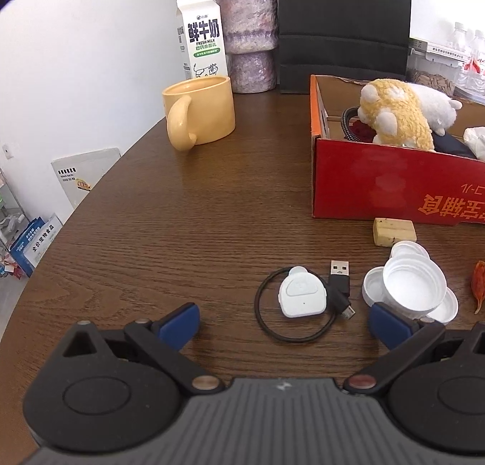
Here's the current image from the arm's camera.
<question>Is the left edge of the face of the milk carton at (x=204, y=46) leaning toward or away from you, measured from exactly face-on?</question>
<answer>toward</answer>
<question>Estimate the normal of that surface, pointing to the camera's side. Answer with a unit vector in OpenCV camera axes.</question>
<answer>x=0.41, y=0.58, z=-0.71</answer>
